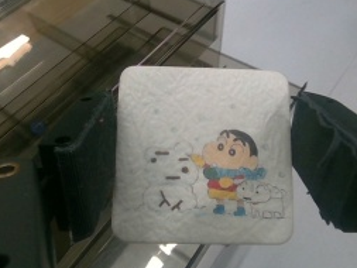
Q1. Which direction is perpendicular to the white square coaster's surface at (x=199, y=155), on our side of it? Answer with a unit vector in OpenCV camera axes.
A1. [0.03, -0.21, -0.98]

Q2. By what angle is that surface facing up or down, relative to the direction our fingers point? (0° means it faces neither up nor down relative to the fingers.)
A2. up by 28 degrees

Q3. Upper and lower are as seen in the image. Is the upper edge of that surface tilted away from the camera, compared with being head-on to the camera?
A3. yes

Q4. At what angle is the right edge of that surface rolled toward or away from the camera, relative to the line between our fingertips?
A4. away by 3 degrees

